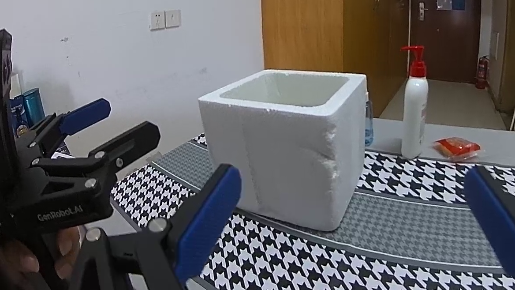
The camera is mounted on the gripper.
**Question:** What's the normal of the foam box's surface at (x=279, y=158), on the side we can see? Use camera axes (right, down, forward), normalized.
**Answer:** (-0.52, 0.45, -0.73)

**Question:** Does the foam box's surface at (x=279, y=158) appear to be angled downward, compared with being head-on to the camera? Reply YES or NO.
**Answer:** YES

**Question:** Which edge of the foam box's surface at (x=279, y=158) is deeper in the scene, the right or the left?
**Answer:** left

